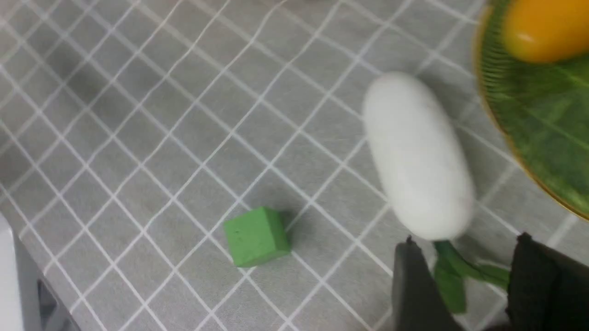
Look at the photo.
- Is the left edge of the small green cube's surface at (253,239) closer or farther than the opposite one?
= farther
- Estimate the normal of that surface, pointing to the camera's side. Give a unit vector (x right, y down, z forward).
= (-0.31, -0.28, -0.91)
